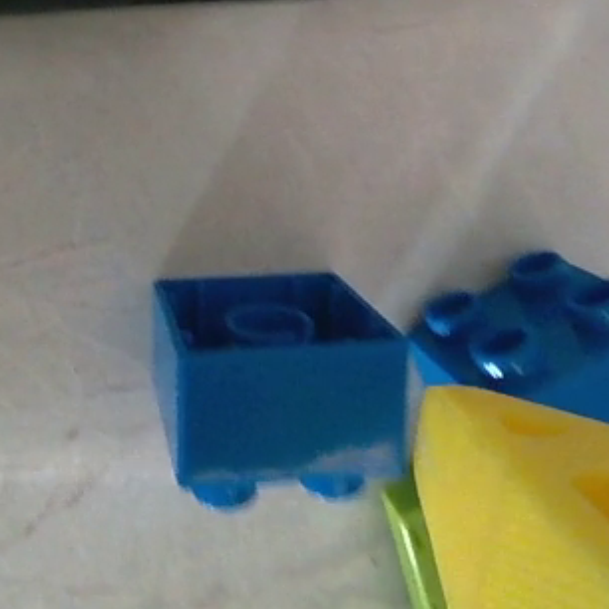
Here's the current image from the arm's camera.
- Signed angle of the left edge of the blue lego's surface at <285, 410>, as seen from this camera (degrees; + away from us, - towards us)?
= -16
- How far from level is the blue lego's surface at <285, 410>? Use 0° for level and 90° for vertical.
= 3°
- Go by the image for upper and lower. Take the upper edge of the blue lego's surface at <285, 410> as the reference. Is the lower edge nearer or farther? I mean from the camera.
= farther
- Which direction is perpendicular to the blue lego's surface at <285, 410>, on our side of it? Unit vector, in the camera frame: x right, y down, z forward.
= x=0.27, y=0.29, z=-0.92
